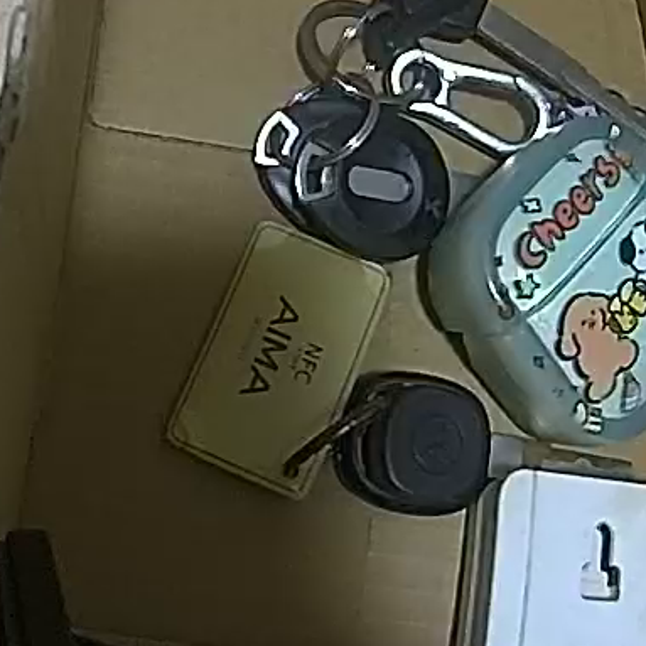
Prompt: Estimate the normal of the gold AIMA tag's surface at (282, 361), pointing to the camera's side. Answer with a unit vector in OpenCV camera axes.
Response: x=0.22, y=-0.28, z=-0.93

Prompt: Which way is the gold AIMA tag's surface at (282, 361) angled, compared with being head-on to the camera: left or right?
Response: right

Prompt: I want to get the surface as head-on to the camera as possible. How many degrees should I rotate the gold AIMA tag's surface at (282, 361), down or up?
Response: turn it down by 14 deg

